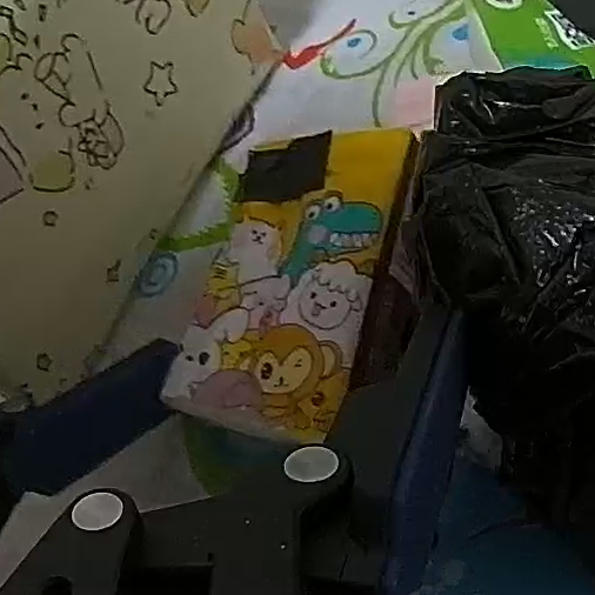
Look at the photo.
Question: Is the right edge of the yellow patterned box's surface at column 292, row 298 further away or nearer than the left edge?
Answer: nearer

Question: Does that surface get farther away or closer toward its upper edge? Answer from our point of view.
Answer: farther away

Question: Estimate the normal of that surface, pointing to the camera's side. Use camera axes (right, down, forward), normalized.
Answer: x=-0.56, y=-0.38, z=-0.74

